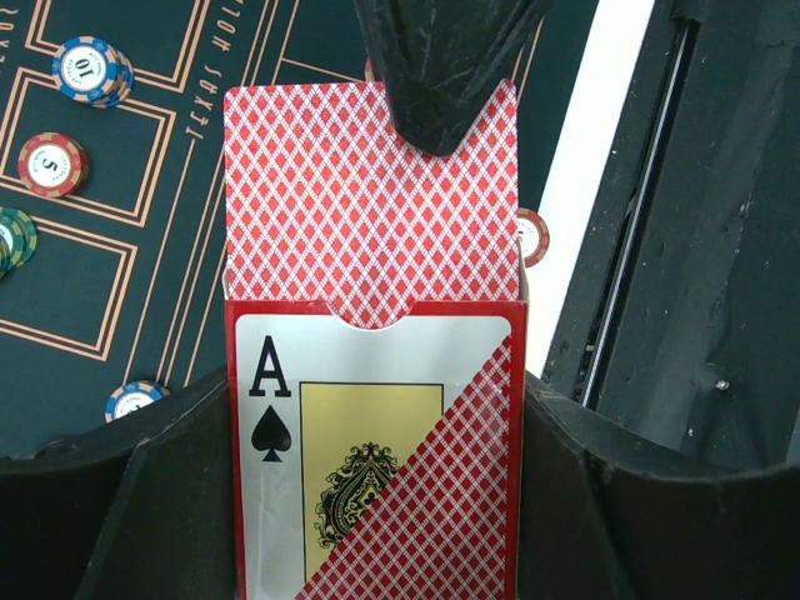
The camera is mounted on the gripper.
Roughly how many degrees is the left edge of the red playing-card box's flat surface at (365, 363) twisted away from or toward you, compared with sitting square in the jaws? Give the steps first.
Normal (right, down, forward): [-0.04, 0.01, -1.00]
Line between the fingertips: [1.00, 0.01, -0.01]
Result: 2 deg away
